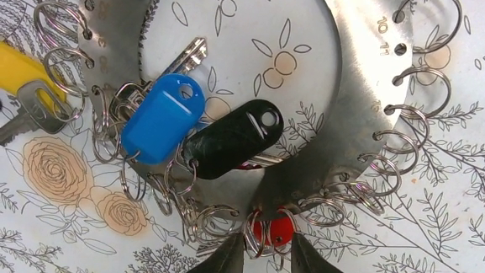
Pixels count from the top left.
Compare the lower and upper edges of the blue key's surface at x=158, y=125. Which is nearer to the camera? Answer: the upper edge
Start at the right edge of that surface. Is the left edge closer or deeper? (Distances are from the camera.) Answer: deeper
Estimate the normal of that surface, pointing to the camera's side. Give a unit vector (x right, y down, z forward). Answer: [-0.18, 0.33, -0.93]
